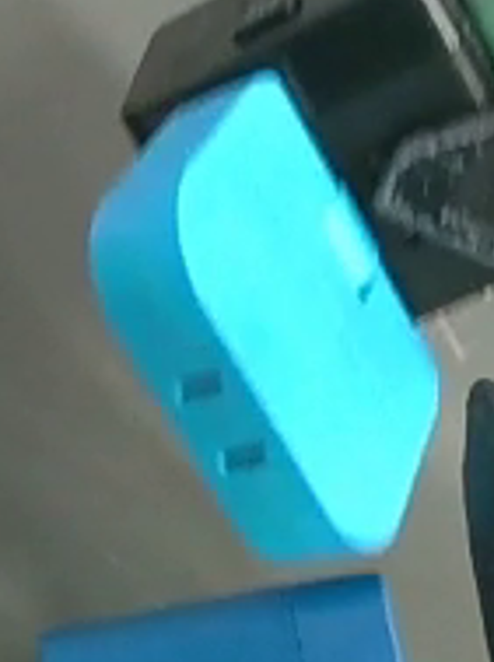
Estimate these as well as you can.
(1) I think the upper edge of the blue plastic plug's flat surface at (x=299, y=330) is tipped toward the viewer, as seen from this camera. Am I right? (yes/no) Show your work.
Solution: Normal (right, down, forward): [0.82, -0.25, -0.52]
Result: No
